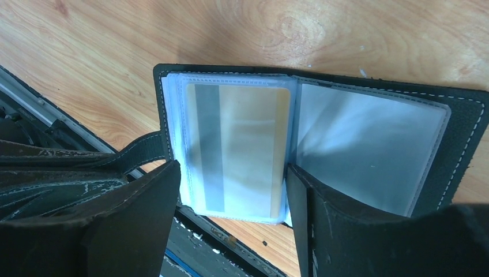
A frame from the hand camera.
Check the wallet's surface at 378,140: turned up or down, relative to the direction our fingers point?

Up

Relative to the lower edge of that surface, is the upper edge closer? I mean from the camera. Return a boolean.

True

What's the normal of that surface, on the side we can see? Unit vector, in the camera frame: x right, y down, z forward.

[-0.46, 0.32, -0.83]

